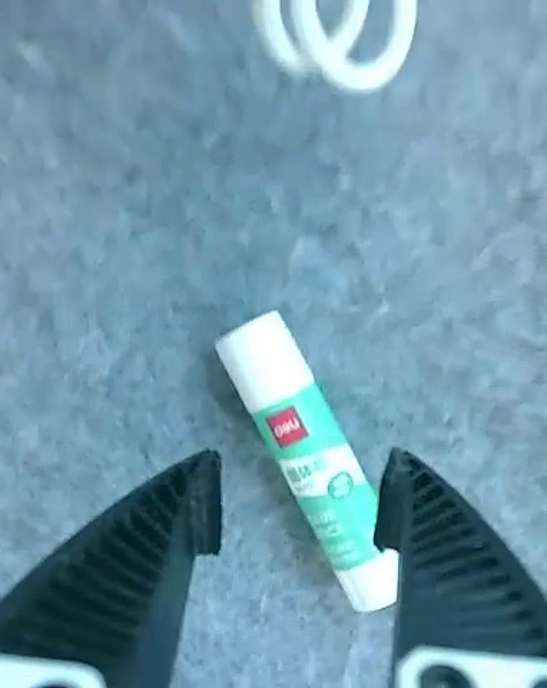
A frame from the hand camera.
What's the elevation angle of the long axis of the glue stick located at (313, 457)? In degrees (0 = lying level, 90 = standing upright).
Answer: 2 deg.
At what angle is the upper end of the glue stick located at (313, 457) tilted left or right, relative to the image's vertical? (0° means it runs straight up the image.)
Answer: Left by 27 deg.
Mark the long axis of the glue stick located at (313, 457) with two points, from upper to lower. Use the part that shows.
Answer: (245, 323) and (387, 606)
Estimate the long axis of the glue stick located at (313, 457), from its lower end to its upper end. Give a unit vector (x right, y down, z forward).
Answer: [-0.45, -0.89, 0.00]
